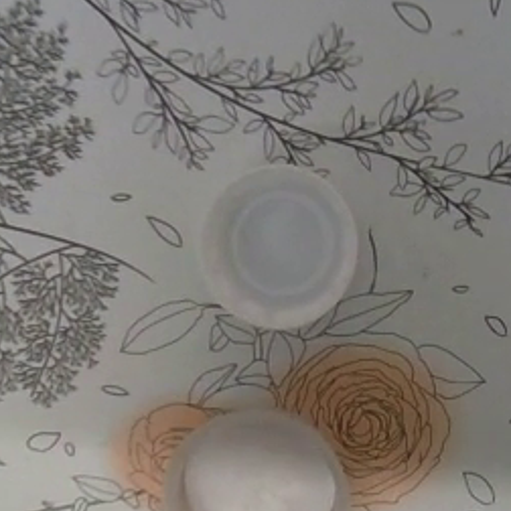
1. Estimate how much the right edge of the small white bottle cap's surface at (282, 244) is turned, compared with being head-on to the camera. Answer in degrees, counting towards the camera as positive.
8
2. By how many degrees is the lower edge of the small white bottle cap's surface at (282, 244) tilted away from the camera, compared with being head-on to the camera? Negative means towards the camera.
0
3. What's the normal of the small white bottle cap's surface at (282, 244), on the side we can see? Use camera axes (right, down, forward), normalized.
(-0.17, 0.01, -0.99)
